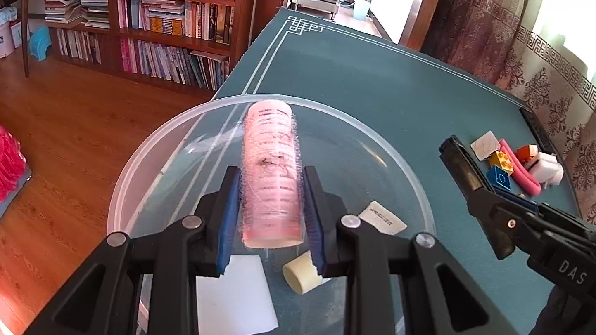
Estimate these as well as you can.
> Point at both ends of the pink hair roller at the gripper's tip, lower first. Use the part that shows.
column 274, row 249 and column 268, row 99
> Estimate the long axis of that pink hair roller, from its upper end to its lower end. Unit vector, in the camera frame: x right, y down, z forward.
x=0.09, y=0.94, z=-0.34
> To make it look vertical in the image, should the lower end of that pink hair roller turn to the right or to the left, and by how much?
Turn it 2° to the left
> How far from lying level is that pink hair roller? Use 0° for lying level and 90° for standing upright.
15°
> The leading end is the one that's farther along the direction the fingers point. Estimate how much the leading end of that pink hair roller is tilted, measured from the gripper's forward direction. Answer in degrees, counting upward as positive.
41
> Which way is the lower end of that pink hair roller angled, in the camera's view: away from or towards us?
Towards us
